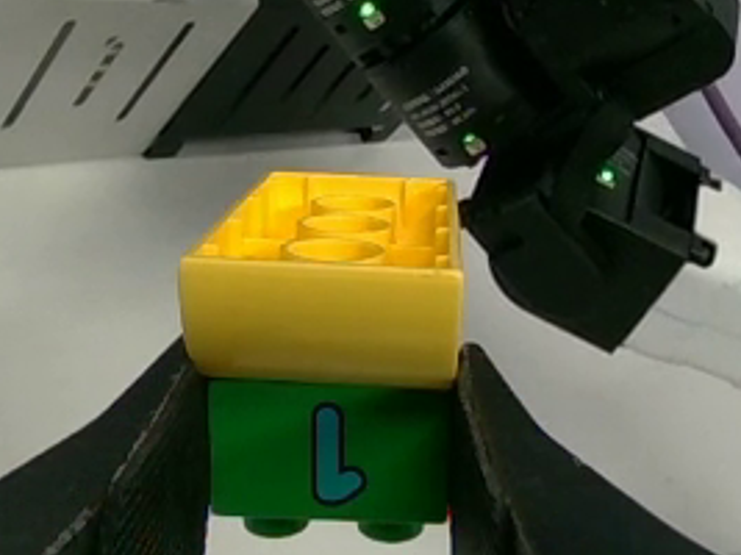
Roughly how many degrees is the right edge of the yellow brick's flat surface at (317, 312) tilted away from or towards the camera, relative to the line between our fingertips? 1 degree towards
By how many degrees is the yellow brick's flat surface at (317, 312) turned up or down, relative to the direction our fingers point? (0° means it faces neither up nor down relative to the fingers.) 25 degrees up
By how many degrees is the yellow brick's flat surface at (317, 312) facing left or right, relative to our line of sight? 6 degrees left
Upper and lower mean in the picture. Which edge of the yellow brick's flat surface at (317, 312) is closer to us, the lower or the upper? upper
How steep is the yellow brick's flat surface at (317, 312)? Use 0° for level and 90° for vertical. 71 degrees
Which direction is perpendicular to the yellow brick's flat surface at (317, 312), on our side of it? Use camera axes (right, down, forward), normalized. (-0.04, 0.47, -0.88)
